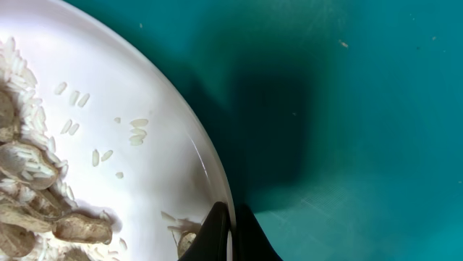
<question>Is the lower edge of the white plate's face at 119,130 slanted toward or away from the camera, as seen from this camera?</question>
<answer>Away.</answer>
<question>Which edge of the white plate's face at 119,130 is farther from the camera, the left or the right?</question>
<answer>Left.</answer>
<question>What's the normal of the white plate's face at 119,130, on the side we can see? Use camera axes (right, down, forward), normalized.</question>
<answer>x=-0.08, y=0.19, z=-0.98</answer>
